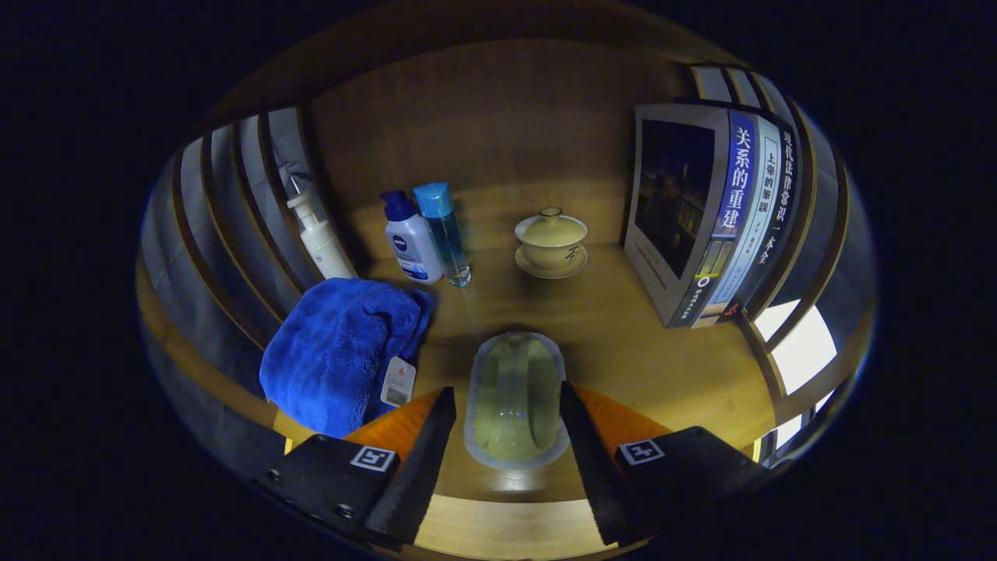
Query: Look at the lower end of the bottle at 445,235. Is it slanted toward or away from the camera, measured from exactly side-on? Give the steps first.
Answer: Ends: lower 462,286; upper 430,183
Axis, upper to lower (right, down, forward): (0.11, 0.73, 0.68)
Result: Away.
